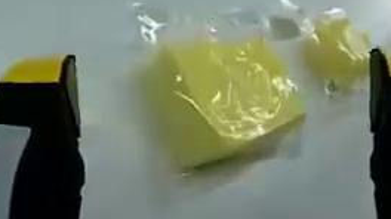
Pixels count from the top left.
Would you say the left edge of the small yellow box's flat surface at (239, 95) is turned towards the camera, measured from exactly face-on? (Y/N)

Y

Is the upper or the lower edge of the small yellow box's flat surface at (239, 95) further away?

Upper.

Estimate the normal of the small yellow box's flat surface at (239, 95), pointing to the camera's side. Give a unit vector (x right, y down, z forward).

x=0.49, y=-0.39, z=-0.77

